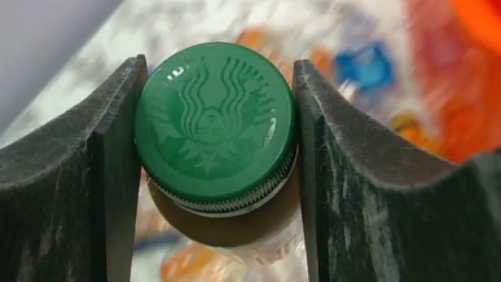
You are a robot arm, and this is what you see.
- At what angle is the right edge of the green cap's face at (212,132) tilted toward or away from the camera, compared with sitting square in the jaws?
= toward by 6 degrees
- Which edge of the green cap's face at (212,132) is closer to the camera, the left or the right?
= right
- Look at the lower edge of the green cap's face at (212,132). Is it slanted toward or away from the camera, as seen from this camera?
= toward
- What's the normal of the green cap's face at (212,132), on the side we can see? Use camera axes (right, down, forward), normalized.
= x=-0.11, y=-0.31, z=-0.94
